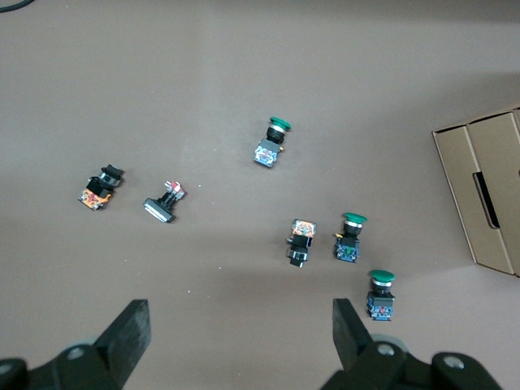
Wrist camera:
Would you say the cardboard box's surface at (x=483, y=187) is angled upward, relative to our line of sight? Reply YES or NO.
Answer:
NO
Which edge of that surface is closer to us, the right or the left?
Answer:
right
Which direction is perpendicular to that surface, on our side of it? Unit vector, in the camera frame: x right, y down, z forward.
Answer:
(-0.95, 0.32, -0.01)
